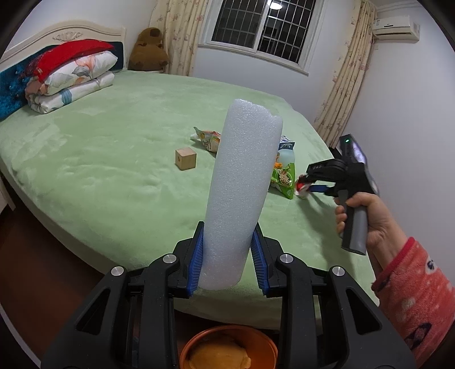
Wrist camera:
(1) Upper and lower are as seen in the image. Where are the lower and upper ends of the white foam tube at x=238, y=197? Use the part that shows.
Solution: x=215, y=292 and x=257, y=102
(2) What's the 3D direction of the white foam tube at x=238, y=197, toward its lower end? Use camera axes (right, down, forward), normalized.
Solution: x=-0.20, y=0.97, z=0.13
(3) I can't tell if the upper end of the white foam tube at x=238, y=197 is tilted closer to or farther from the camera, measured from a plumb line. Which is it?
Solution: Farther.
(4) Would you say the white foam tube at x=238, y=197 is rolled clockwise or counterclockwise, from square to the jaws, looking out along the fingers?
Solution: CW.
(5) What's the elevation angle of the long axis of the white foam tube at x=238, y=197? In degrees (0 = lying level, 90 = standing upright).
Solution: 58 degrees.
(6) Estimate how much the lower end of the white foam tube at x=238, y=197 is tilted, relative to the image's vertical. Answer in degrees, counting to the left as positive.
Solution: 12
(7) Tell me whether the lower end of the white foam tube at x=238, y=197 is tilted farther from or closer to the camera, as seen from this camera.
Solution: Farther.
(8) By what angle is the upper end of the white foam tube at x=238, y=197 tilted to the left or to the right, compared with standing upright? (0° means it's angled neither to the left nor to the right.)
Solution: Left by 8 degrees.
